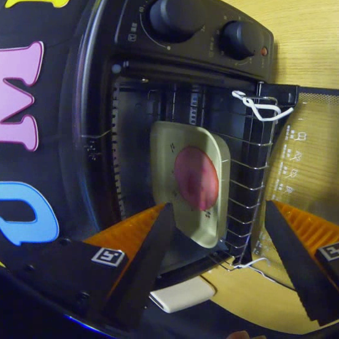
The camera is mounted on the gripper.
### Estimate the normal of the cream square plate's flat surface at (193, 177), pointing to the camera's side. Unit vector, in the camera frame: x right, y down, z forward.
x=-0.86, y=0.19, z=-0.48

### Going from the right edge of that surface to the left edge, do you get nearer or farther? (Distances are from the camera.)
Farther

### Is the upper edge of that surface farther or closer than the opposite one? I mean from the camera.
Closer

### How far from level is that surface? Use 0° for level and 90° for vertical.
2°

